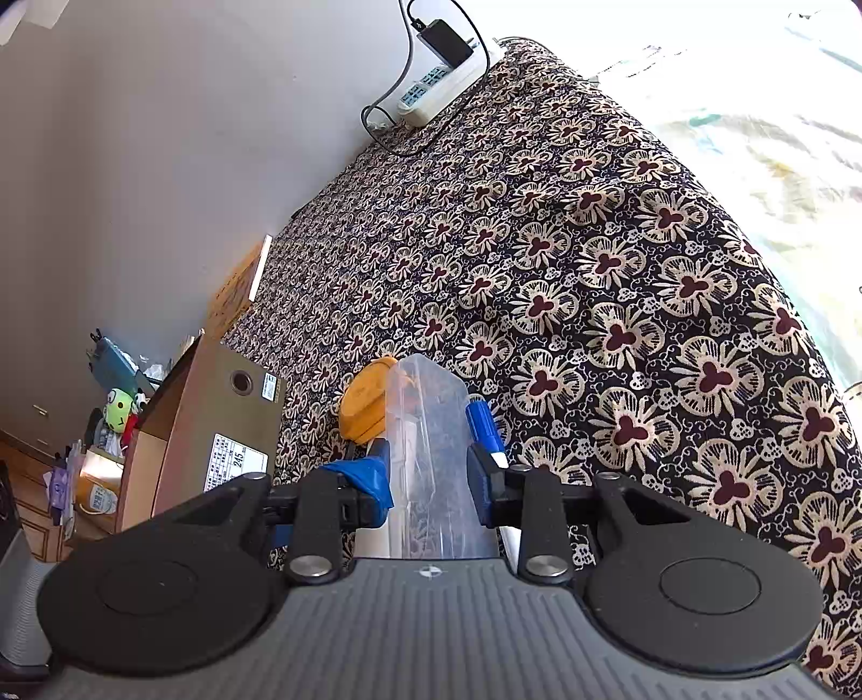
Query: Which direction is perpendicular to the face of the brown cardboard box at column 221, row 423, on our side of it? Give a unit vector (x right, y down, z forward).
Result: x=0.77, y=-0.40, z=-0.49
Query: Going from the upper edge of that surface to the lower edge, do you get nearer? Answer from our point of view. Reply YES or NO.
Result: YES
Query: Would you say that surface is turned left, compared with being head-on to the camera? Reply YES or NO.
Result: NO
